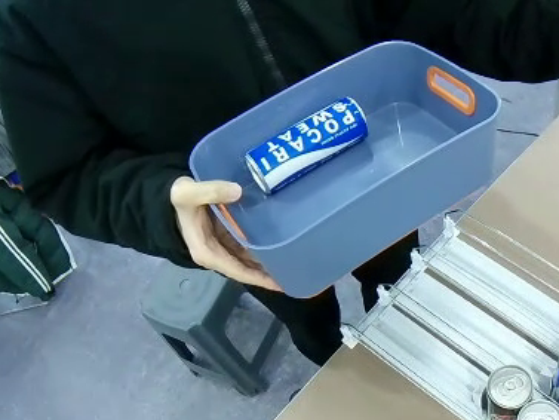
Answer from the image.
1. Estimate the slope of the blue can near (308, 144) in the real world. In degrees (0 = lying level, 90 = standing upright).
2 deg.
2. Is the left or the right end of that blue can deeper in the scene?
Right.
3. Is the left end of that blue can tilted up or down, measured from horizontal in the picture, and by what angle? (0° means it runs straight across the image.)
Down by 31 deg.
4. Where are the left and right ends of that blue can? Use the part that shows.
(253, 178) and (363, 113)
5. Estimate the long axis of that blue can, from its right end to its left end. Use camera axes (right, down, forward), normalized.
x=-0.84, y=0.54, z=-0.09
